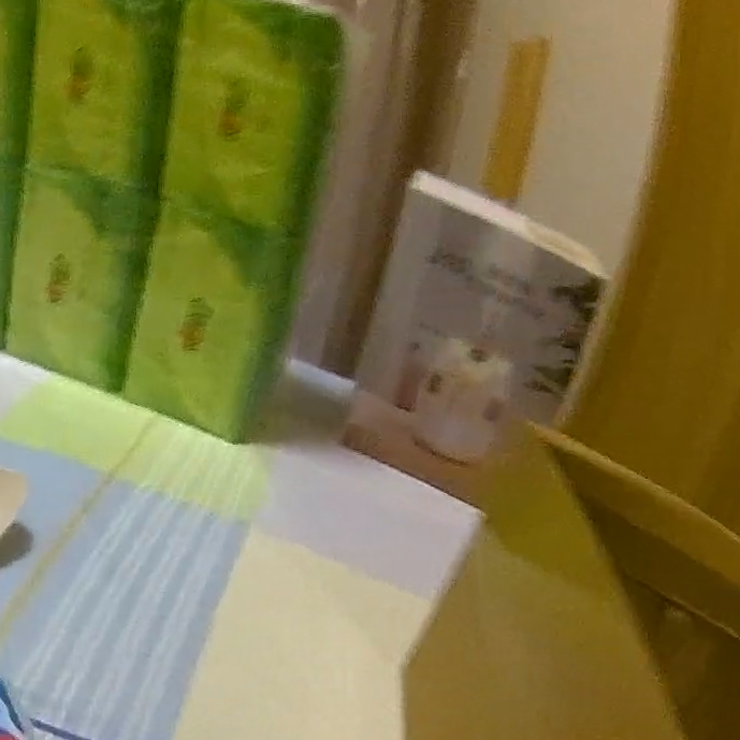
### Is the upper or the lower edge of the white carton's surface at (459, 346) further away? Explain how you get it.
Normal (right, down, forward): x=-0.07, y=0.26, z=-0.96
Result: Lower.

